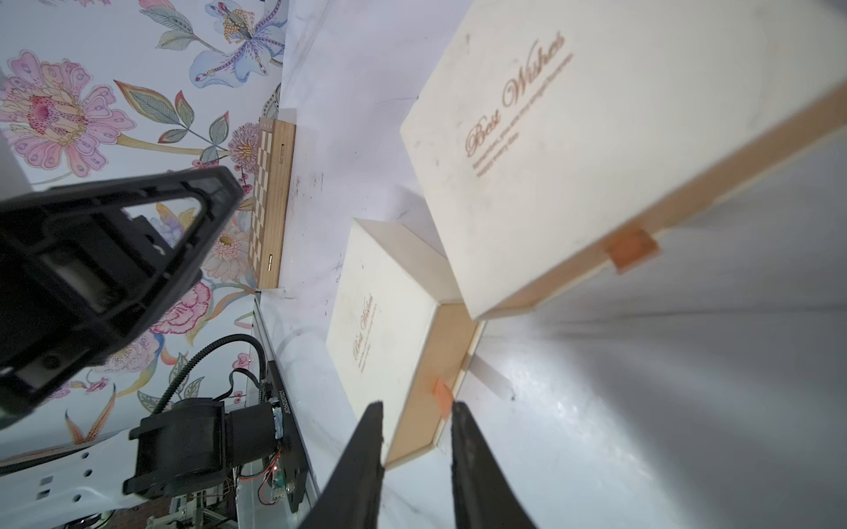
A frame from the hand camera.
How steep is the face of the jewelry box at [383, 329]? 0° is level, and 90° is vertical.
2°.
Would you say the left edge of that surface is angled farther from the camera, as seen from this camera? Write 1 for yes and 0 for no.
1
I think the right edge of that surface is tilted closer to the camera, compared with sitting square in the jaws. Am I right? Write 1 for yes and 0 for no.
1
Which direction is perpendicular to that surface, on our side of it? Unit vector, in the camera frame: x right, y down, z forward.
[-0.78, -0.05, -0.63]
